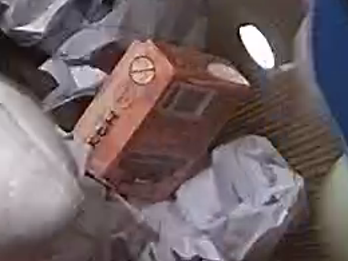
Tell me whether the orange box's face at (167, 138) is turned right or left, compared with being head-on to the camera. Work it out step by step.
Normal (right, down, forward): x=0.50, y=0.62, z=-0.61
Result: right
